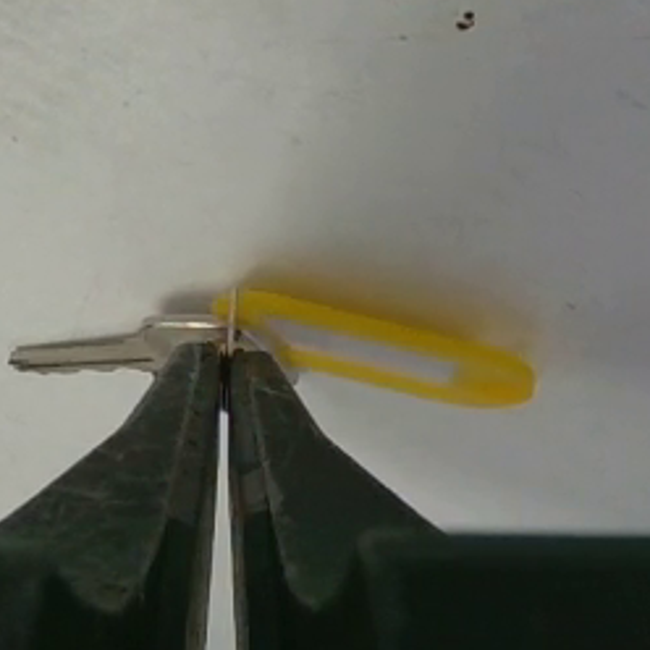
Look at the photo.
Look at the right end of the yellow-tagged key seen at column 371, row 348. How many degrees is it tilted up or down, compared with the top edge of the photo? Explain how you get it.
Ends: right column 532, row 393; left column 216, row 305
Result: Down by 15 degrees.
